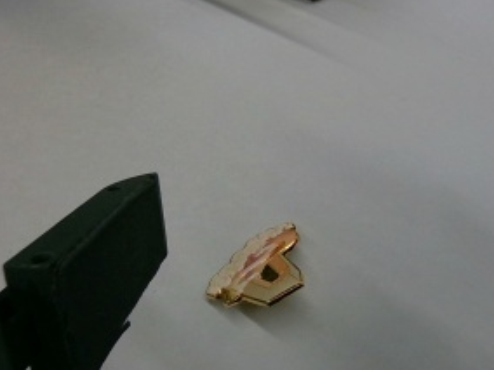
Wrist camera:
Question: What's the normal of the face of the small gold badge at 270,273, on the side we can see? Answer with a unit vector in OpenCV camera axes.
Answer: (-0.32, -0.77, -0.56)

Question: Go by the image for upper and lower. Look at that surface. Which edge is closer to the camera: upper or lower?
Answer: The lower edge

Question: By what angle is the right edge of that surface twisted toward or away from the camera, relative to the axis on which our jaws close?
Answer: Toward the camera by 14°

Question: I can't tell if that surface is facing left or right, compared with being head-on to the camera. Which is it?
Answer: Left

